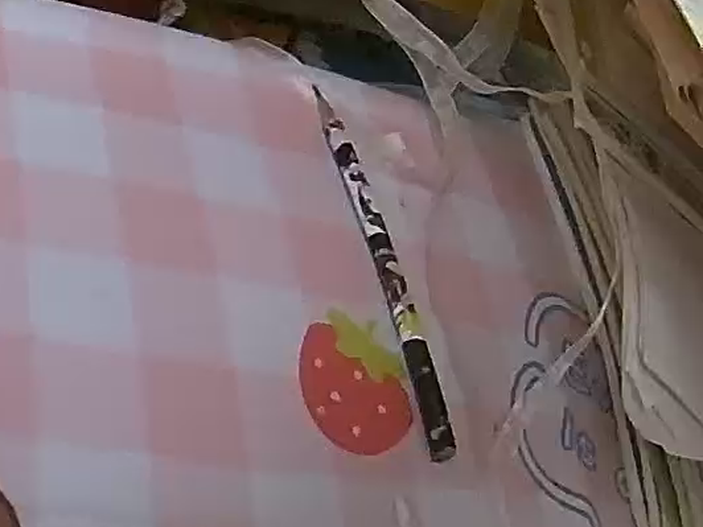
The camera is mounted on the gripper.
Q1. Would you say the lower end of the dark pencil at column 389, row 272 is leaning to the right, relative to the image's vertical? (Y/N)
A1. Y

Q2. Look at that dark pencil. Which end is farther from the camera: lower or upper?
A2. the upper end

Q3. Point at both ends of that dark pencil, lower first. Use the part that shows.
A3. column 445, row 461 and column 315, row 88

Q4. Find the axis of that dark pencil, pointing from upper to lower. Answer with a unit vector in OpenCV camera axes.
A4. (0.30, 0.81, -0.51)

